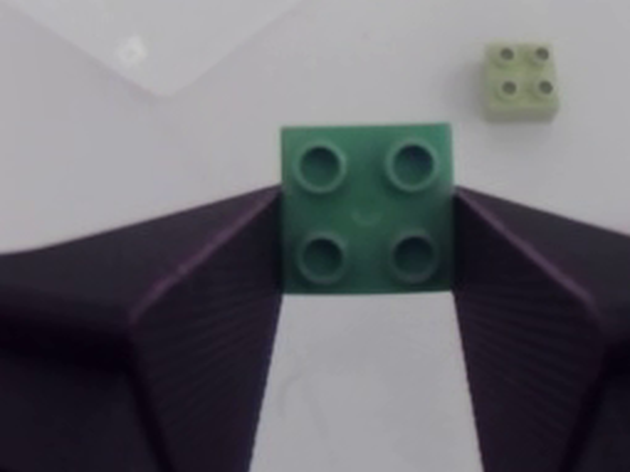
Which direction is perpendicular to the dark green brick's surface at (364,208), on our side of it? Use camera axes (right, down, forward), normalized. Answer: [-0.08, 0.02, -1.00]
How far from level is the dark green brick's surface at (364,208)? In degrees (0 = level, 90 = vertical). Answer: 10°
